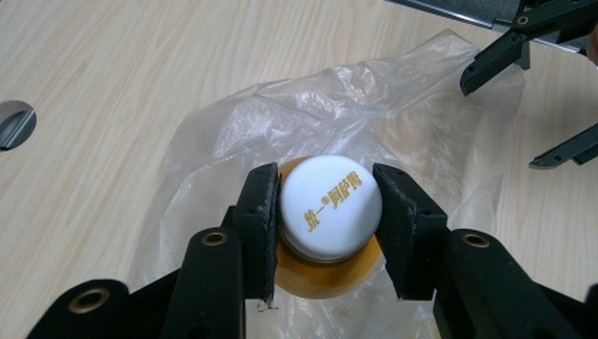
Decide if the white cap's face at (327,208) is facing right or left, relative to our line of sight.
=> right
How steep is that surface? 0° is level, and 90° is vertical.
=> 4 degrees
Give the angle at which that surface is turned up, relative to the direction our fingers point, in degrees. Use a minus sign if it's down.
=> 35
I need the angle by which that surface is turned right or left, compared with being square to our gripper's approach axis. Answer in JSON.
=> {"direction": "right", "degrees": 6}
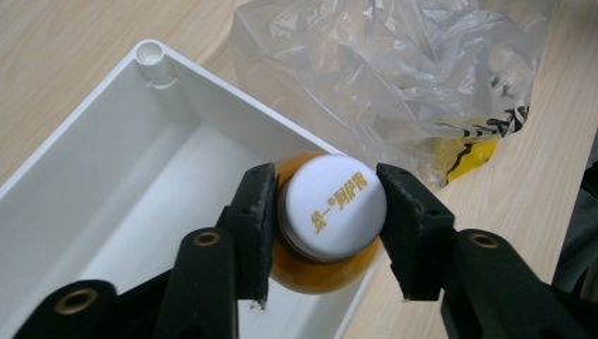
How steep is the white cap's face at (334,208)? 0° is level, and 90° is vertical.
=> 6 degrees
